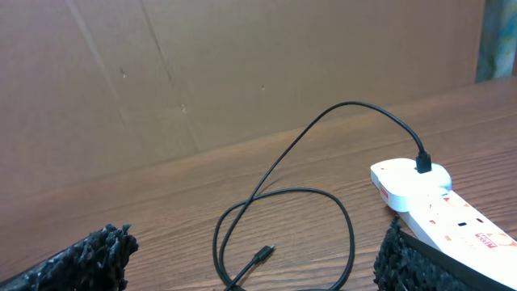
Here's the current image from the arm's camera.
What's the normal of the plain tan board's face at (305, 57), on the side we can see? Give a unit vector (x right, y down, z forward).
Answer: (0.02, 0.42, -0.91)
